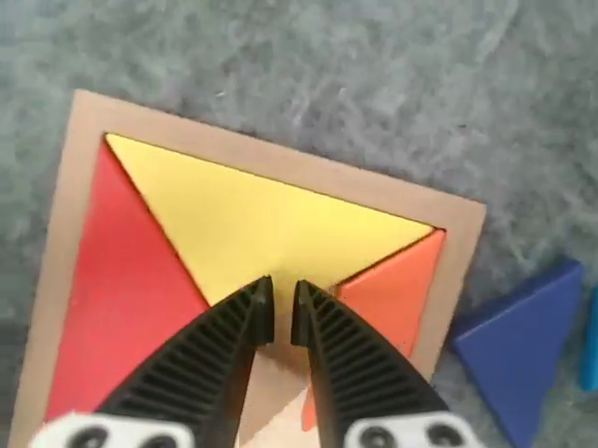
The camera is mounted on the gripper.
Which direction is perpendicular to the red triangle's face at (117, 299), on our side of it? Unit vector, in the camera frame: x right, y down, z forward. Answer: (-0.02, 0.14, -0.99)
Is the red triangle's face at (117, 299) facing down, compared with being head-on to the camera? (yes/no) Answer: Yes
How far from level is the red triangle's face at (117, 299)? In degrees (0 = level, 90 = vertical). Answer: 2 deg
